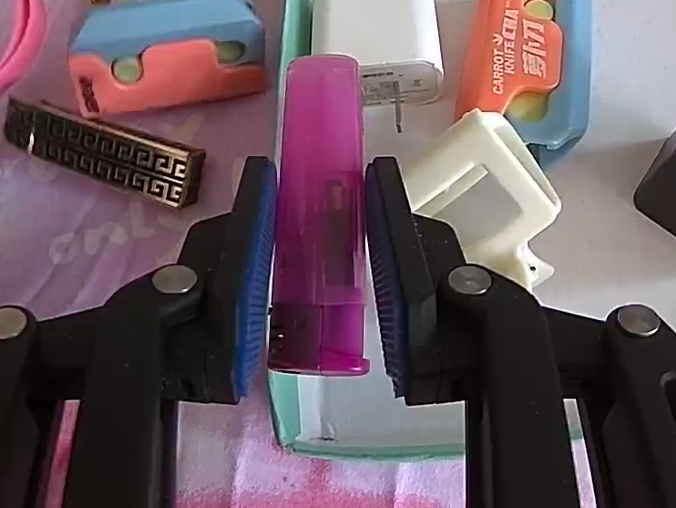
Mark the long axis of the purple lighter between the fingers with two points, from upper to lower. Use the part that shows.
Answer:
(x=320, y=55) and (x=317, y=376)
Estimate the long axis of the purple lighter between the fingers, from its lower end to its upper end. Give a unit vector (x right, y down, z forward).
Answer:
(-0.01, -0.98, 0.21)
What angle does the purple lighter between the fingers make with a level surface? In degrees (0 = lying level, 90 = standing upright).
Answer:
3°
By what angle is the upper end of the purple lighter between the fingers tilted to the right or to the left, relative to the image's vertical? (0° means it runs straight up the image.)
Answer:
0°
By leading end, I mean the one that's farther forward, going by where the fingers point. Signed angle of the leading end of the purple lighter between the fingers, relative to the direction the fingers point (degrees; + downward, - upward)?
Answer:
-40
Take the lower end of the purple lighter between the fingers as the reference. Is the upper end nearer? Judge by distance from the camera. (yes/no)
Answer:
no
